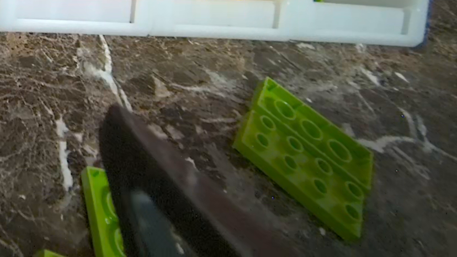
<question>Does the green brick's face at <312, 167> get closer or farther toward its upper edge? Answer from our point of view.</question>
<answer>farther</answer>
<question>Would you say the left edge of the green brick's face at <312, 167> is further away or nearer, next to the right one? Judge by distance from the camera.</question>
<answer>nearer</answer>
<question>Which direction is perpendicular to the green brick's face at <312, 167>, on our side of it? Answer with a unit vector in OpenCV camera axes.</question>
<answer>(0.56, -0.44, -0.70)</answer>
